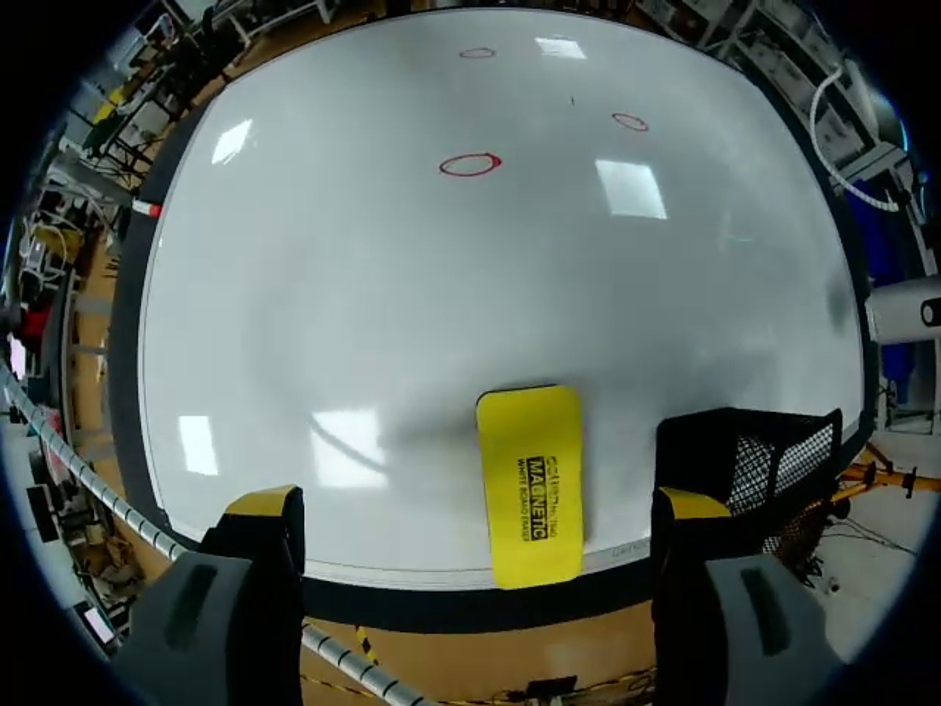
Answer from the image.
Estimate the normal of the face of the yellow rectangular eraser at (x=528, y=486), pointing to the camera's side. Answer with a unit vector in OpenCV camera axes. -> x=-0.08, y=-0.11, z=-0.99
